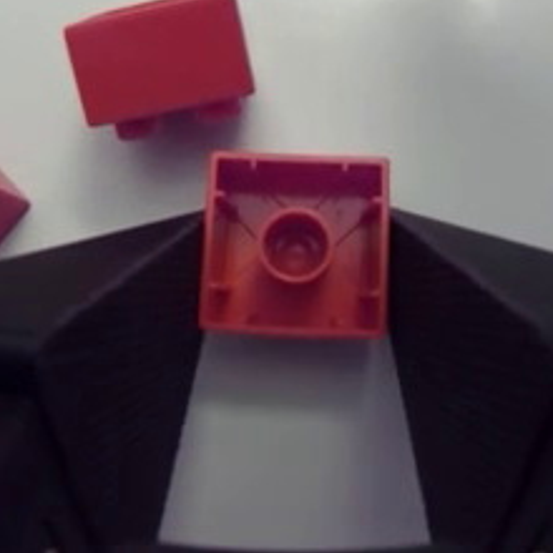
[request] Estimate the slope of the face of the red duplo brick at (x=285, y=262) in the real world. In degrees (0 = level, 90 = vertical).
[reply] 3°
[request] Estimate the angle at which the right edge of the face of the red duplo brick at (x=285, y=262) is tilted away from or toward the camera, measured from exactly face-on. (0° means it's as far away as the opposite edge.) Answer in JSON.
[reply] {"direction": "toward", "degrees": 1}
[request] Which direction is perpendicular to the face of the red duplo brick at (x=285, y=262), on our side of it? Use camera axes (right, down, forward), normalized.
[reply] (-0.03, 0.01, -1.00)
